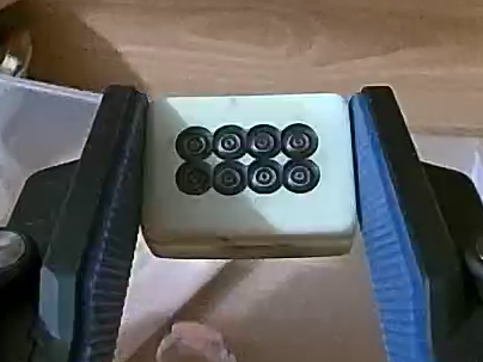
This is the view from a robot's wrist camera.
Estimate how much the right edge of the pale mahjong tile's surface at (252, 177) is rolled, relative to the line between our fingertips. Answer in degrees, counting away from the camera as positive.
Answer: -4
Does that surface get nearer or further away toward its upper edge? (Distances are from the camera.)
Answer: Further away
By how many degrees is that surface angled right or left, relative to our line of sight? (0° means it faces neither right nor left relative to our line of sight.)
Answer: 3 deg left
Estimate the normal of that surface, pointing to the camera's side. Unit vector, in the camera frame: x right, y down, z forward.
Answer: [-0.06, -0.22, -0.97]
